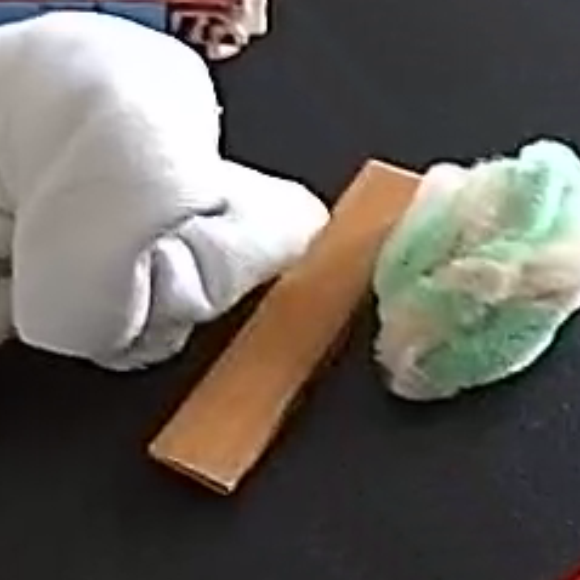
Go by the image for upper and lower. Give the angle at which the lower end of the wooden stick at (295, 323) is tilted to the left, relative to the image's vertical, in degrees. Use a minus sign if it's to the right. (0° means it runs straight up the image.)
34
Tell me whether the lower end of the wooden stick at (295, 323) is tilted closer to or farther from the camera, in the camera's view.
Closer
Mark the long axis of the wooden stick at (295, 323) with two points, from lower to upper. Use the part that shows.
(190, 484) and (404, 165)
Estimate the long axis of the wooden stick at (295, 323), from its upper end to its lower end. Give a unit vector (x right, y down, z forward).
(-0.46, 0.66, -0.60)
